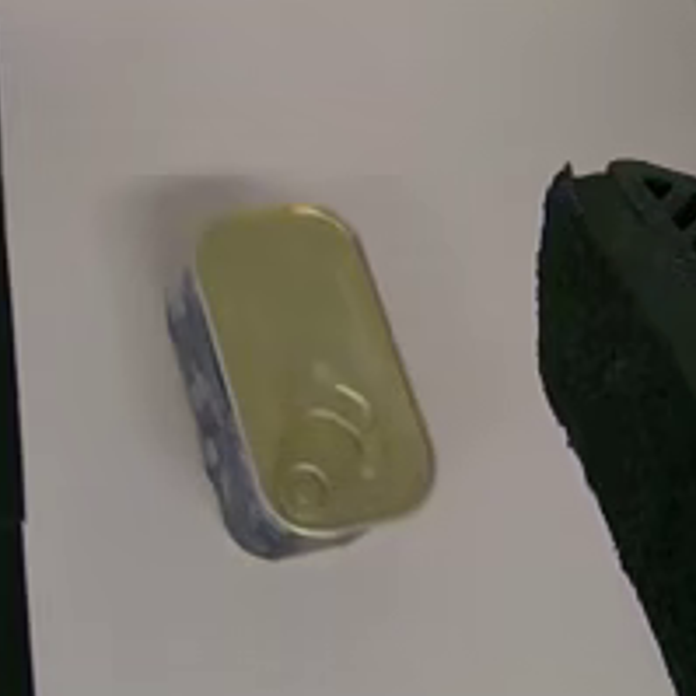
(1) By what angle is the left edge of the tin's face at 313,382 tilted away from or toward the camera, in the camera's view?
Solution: Toward by 18 deg
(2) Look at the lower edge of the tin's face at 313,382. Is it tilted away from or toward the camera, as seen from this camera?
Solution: Toward
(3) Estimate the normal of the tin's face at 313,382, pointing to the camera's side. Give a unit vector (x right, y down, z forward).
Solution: [0.31, -0.32, -0.90]
